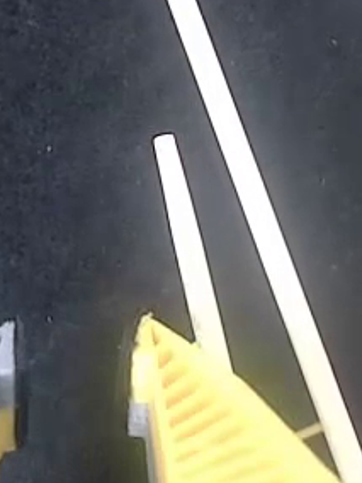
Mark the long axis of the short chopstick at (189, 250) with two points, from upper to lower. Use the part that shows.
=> (162, 134) and (216, 367)
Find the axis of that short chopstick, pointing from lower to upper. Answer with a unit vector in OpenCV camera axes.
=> (-0.22, -0.96, 0.17)
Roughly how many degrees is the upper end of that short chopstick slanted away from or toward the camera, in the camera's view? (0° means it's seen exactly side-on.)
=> away by 9 degrees
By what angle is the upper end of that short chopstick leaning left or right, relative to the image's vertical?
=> left by 13 degrees
